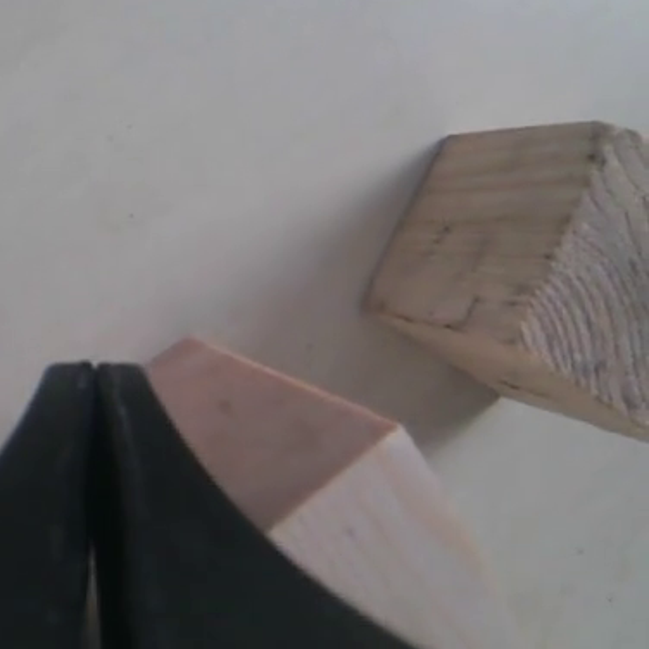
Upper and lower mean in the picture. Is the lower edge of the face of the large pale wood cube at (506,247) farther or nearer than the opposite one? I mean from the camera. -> nearer
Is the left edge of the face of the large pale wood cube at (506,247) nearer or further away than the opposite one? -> further away
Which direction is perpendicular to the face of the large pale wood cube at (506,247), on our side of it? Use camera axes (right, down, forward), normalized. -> x=-0.73, y=-0.43, z=-0.52
